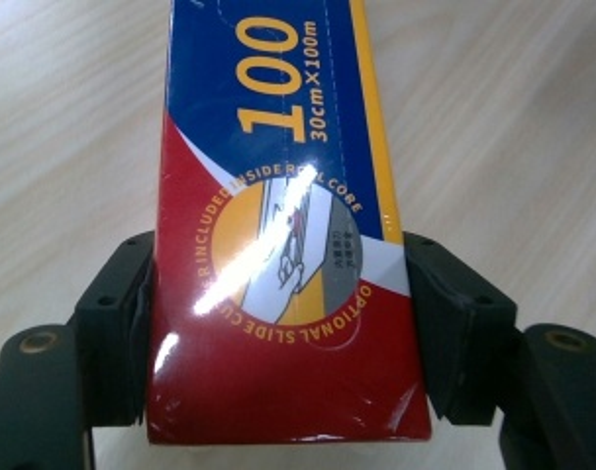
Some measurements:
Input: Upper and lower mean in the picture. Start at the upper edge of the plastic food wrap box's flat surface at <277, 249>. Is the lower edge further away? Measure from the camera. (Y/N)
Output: N
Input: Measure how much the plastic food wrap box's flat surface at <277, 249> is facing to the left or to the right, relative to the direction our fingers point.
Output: 2° left.
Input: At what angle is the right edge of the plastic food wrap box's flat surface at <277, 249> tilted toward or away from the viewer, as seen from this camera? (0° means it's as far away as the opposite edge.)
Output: 4° away.
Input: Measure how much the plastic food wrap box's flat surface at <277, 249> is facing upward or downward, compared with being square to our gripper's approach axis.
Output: 34° up.
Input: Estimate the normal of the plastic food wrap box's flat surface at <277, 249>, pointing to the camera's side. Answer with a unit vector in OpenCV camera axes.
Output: [0.12, -0.29, -0.95]
